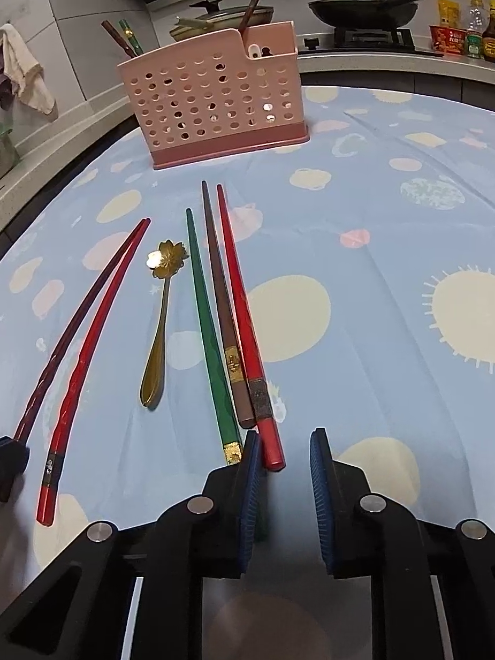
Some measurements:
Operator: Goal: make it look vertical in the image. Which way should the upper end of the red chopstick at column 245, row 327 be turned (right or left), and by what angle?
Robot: Turn it 11 deg right
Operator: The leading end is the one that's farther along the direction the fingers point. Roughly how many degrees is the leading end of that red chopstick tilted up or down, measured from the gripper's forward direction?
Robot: 40 deg up
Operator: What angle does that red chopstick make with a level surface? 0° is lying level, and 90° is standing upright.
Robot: 1 deg
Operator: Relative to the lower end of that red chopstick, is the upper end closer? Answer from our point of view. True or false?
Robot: False
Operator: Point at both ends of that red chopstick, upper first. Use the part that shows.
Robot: column 218, row 184 and column 277, row 471
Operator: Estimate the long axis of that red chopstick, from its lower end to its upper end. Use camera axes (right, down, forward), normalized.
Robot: (-0.15, -0.74, 0.66)
